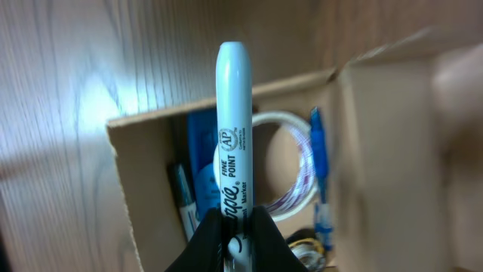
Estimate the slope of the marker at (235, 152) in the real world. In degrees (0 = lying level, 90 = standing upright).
1 deg.
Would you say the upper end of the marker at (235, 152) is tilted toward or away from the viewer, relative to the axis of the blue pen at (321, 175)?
Away.
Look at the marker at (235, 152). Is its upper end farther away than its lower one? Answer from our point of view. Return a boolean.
False
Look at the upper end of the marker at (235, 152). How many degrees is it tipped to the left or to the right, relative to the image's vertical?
Left by 1 deg.
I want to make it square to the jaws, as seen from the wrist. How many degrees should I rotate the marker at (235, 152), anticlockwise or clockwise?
Turn it clockwise by 1 deg.
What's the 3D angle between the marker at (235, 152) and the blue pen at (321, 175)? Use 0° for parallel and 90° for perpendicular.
18 deg.
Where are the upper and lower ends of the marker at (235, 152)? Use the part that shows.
(233, 41) and (237, 271)
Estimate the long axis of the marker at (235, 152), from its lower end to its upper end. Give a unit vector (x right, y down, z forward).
x=-0.01, y=-0.98, z=-0.18
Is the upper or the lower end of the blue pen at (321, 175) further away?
Lower.
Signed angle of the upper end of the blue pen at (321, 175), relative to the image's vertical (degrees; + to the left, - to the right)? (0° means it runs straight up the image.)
3
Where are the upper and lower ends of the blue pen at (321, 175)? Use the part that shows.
(317, 107) and (325, 250)
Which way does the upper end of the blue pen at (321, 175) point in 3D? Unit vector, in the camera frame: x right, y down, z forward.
x=-0.19, y=-0.88, z=-0.43
